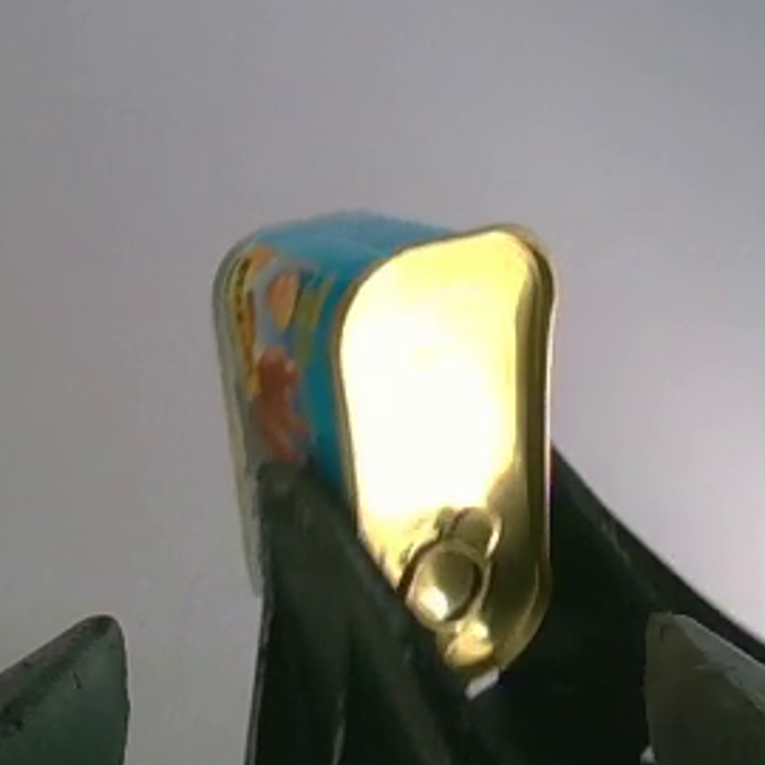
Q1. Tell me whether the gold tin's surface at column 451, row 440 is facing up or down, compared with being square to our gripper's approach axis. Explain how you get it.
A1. Normal (right, down, forward): (0.56, 0.28, -0.78)
Fingers: (0.00, -0.69, 0.72)
Result: Up.

